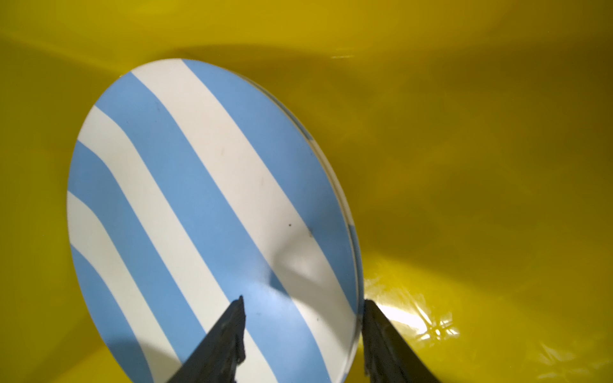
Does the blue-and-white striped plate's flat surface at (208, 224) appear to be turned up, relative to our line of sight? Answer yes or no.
No.

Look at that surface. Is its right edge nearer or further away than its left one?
Nearer.

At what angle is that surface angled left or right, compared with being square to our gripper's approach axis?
22° left.

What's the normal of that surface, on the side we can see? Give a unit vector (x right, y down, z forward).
(-0.32, 0.16, -0.93)

